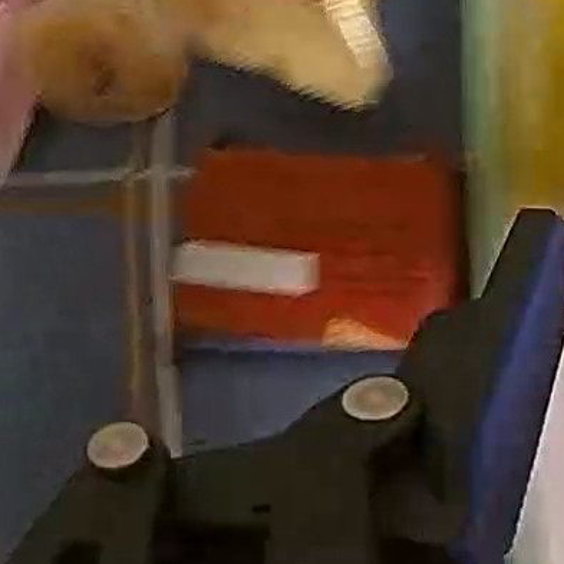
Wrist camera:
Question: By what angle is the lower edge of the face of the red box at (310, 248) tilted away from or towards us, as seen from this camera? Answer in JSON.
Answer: {"direction": "towards", "degrees": 6}

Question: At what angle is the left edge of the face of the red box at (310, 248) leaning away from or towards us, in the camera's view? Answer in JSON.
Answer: {"direction": "away", "degrees": 21}

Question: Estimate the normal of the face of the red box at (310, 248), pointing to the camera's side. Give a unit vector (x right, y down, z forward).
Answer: (-0.39, -0.06, -0.92)

